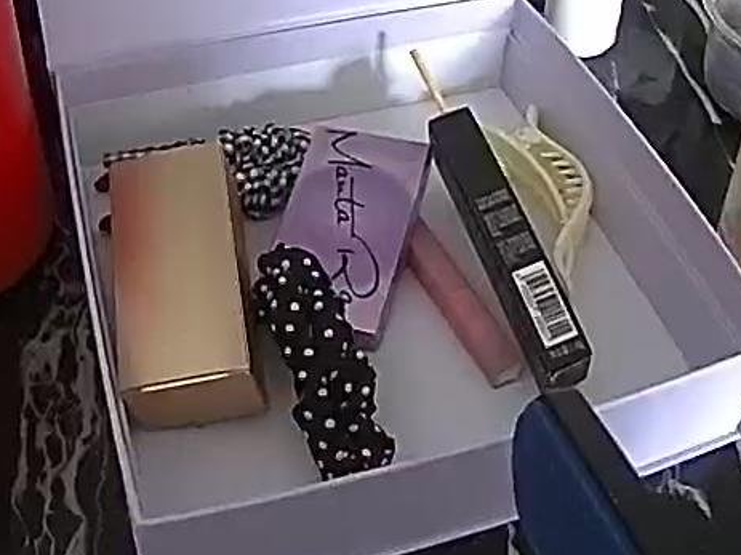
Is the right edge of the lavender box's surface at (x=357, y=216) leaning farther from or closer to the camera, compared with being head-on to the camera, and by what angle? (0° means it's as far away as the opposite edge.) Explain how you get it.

Normal (right, down, forward): (-0.01, -0.47, -0.88)
Result: 2° closer to the camera

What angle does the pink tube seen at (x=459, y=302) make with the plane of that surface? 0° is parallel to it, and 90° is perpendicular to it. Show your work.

Ends: upper (x=405, y=225); lower (x=512, y=379)
Axis, lower to upper (right, down, forward): (-0.45, -0.71, 0.54)
Other normal: (-0.01, -0.47, -0.88)
Result: 8°

